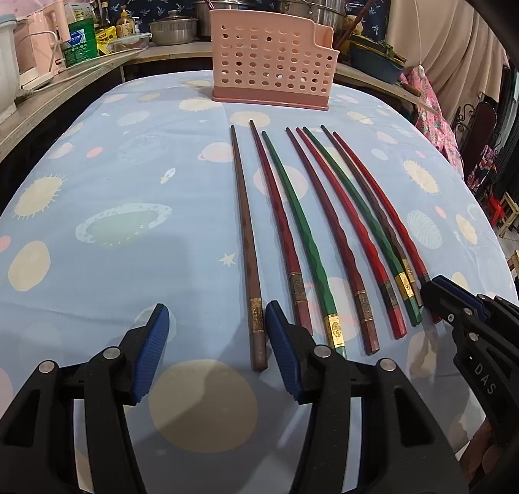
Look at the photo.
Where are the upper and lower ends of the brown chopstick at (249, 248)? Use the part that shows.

(232, 125) and (259, 371)

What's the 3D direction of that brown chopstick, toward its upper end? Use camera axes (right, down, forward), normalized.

[-0.12, -0.83, 0.54]

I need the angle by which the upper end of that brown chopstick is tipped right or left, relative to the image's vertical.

left by 6 degrees

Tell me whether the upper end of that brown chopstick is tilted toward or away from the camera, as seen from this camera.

away

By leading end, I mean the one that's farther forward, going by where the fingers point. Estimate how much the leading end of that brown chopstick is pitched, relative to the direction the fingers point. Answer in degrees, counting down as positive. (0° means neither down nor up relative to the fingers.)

-41

